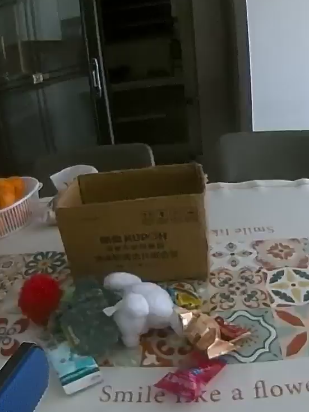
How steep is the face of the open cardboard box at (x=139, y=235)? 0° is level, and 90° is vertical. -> 89°
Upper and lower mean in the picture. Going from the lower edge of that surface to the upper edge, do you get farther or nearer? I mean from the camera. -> nearer
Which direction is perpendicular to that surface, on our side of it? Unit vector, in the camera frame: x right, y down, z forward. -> [-0.07, 0.46, -0.89]
